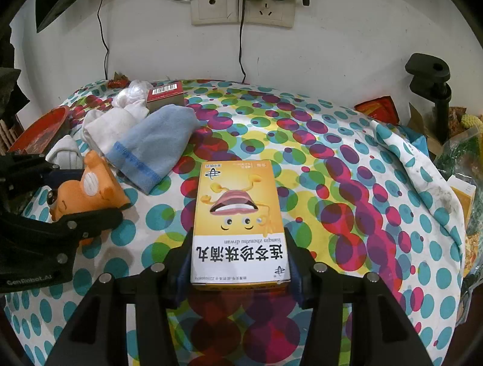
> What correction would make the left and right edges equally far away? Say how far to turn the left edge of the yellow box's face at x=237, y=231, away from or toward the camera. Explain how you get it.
Normal (right, down, forward): (0.01, -0.62, -0.78)
Result: 0°
